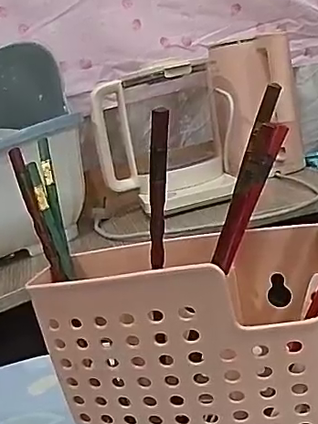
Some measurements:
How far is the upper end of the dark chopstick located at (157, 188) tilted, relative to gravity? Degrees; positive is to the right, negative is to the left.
10
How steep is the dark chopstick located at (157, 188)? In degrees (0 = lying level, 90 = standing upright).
74°
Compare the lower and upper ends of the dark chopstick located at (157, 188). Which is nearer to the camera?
The upper end
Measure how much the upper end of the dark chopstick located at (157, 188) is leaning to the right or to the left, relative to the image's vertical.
1° to the right
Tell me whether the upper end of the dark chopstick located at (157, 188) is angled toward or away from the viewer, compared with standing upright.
Toward the viewer
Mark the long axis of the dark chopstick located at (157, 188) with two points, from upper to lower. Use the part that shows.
(160, 107) and (157, 269)
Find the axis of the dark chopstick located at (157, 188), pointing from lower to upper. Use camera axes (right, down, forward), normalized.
(-0.02, -0.91, -0.41)
